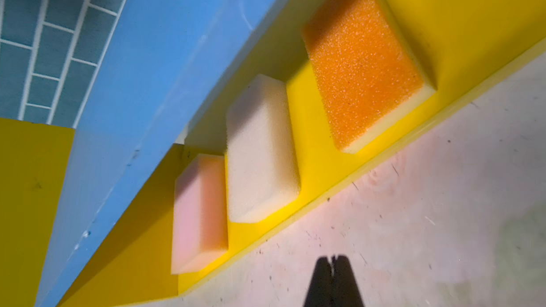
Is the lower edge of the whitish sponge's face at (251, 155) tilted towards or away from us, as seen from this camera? towards
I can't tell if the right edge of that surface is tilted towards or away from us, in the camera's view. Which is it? towards
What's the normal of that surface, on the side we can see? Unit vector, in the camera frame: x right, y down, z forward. (-0.82, -0.10, -0.56)
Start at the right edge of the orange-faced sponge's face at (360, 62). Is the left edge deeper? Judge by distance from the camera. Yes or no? yes
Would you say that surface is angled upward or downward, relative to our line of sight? up
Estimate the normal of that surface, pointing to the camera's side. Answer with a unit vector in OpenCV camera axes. (-0.81, -0.08, -0.59)
